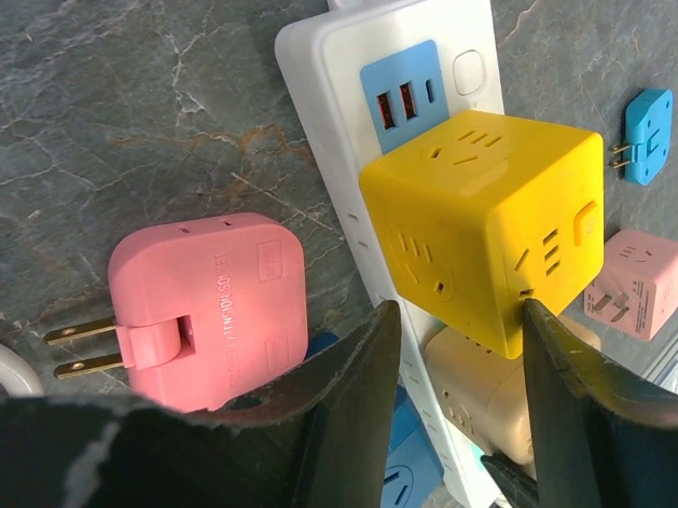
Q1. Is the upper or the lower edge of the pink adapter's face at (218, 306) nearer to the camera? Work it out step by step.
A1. Normal (right, down, forward): [0.50, 0.30, -0.81]
Result: upper

